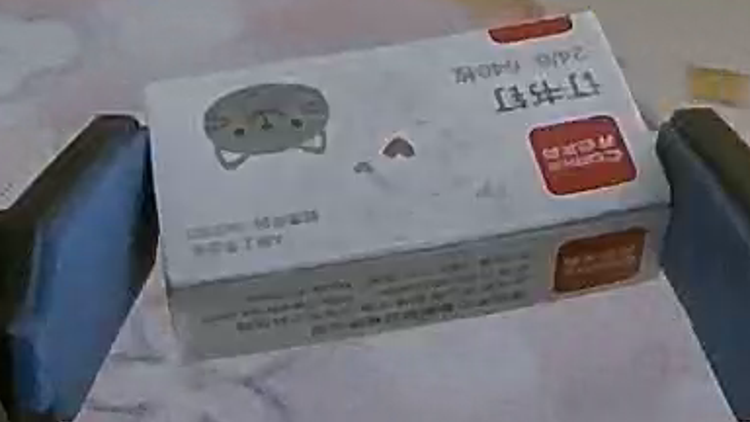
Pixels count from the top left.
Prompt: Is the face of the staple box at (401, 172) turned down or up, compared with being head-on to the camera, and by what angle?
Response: 40° up

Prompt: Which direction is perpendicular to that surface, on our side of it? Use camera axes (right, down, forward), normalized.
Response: x=-0.02, y=-0.62, z=-0.79

